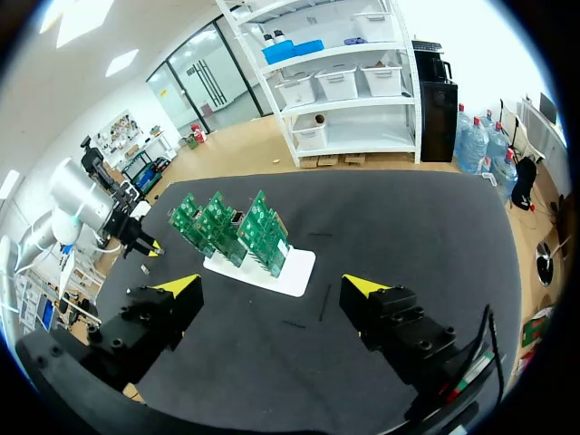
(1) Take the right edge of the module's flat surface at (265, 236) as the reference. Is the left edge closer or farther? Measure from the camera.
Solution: closer
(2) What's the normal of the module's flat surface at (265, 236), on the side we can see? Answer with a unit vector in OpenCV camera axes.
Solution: (0.90, 0.06, -0.44)
